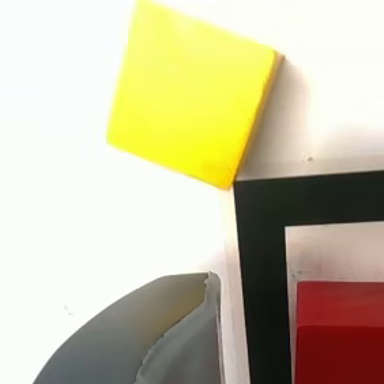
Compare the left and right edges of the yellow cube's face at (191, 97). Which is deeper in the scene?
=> the left edge
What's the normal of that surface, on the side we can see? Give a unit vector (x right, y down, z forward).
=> x=-0.18, y=0.21, z=-0.96
